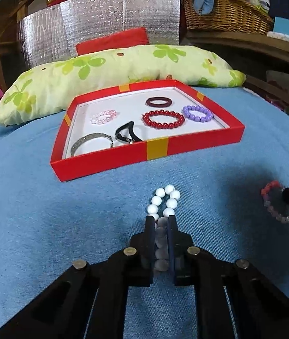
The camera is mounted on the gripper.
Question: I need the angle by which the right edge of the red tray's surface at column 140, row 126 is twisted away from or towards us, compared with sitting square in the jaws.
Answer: Towards by 3°

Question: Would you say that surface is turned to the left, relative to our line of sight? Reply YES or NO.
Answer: YES

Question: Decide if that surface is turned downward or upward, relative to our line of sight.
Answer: Up

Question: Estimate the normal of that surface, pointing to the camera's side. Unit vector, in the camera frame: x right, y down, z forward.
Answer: x=-0.10, y=-0.72, z=-0.68

